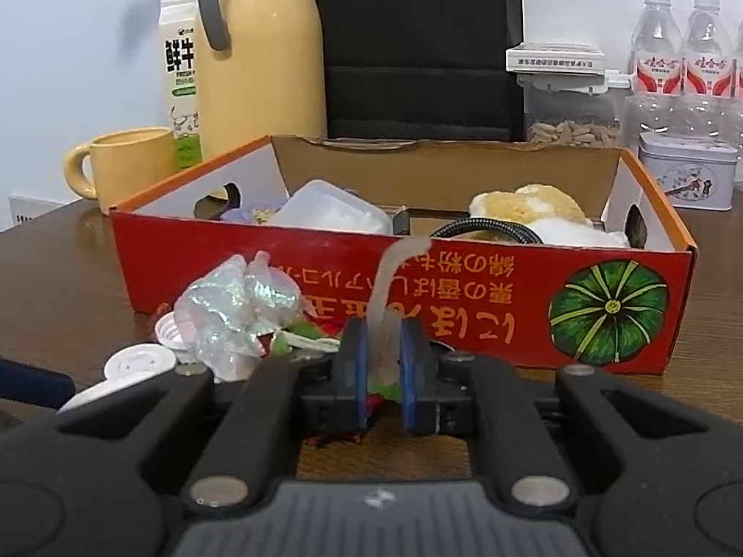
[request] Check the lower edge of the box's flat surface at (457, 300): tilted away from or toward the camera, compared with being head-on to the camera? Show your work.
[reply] Normal (right, down, forward): x=-0.28, y=0.47, z=-0.84
Result: Away
